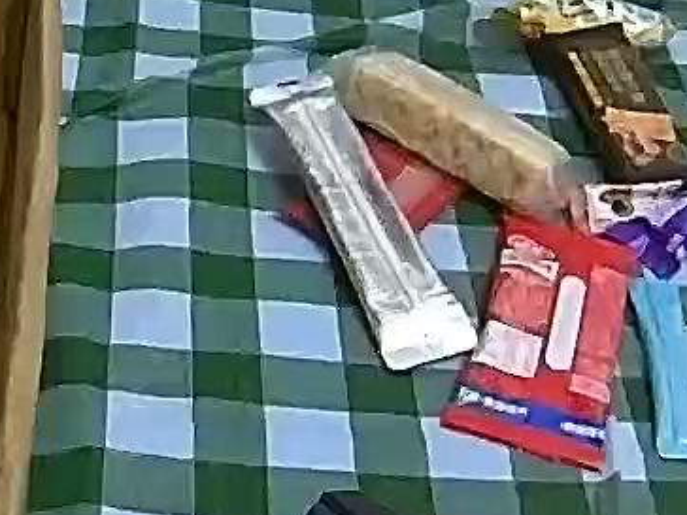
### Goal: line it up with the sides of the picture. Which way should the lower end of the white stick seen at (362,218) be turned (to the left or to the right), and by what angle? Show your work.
Ends: lower (435,370); upper (285,69)
Result: Turn it 26 deg left

